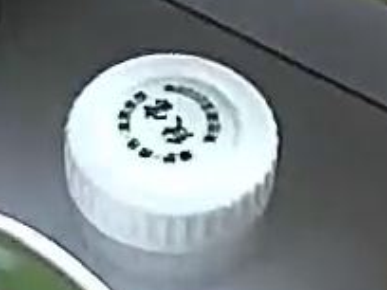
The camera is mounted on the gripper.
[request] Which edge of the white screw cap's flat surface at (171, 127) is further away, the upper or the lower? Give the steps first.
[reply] Normal (right, down, forward): (0.04, -0.61, -0.79)
Result: upper
